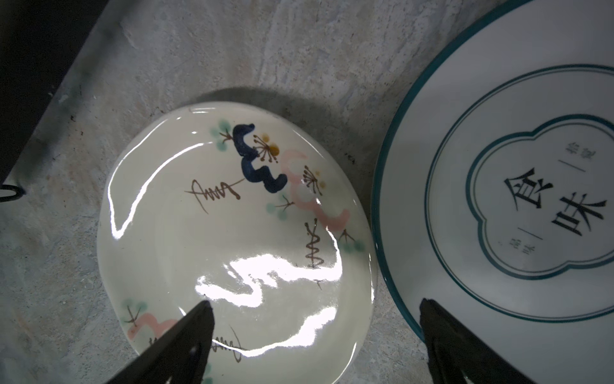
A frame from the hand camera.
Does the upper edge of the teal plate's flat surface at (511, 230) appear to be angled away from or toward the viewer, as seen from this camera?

toward the viewer

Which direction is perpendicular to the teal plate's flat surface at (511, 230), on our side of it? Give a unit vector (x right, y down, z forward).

(-0.22, 0.12, -0.97)

